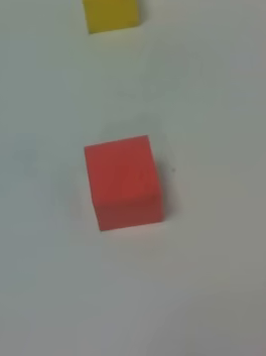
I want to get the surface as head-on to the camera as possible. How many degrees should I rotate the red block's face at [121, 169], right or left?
turn it right by 3 deg
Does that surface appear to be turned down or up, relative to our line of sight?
up
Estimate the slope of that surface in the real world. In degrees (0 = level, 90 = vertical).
1 deg
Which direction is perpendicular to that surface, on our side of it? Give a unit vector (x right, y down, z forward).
[-0.03, -0.51, -0.86]
